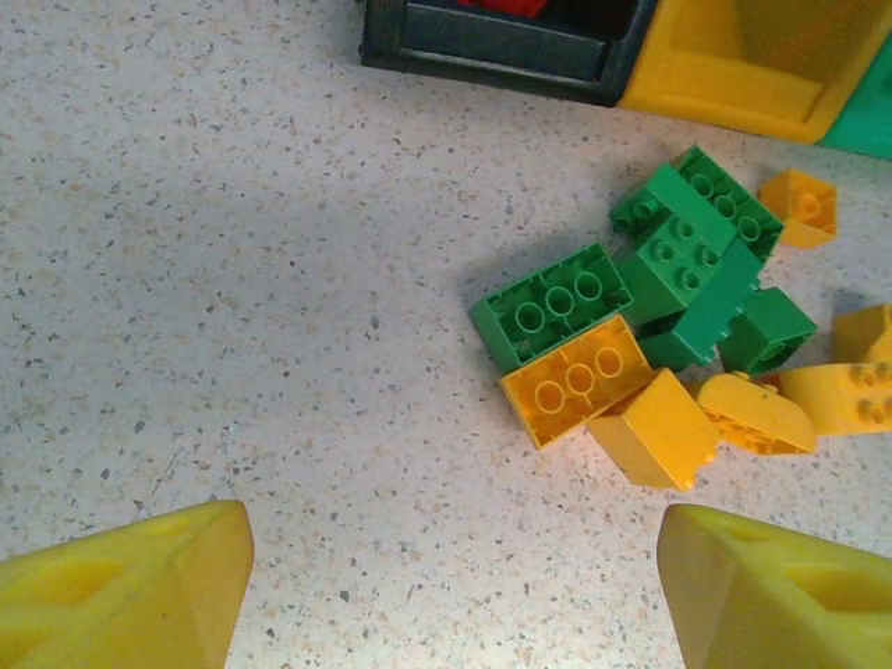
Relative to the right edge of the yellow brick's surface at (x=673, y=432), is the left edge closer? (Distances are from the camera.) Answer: yes
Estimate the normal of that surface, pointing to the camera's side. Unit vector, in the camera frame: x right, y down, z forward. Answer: [0.27, -0.21, -0.94]
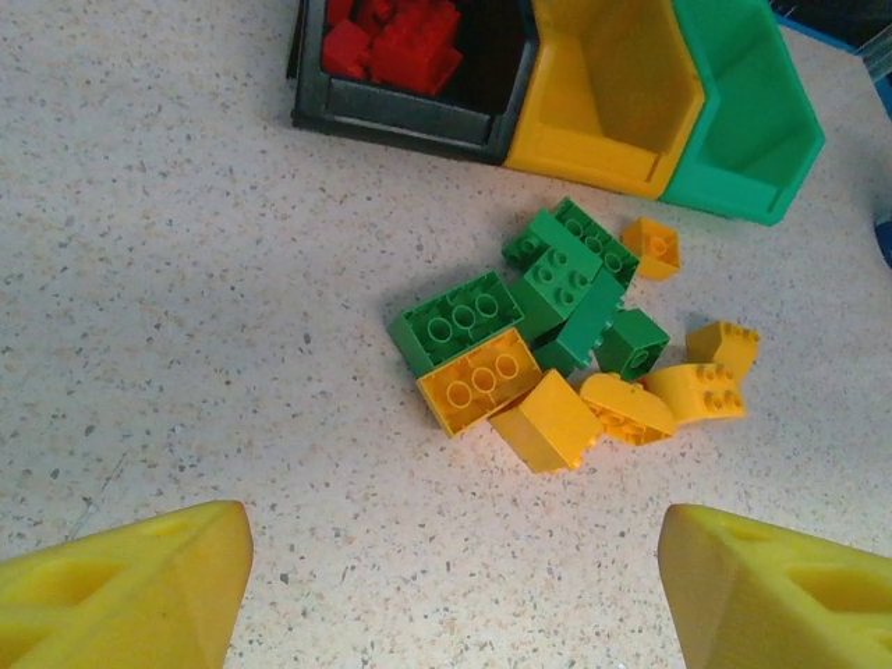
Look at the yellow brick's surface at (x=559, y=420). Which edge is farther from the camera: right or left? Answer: right
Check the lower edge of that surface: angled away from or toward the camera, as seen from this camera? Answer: toward
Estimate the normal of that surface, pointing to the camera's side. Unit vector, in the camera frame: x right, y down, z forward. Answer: [0.39, -0.33, -0.86]
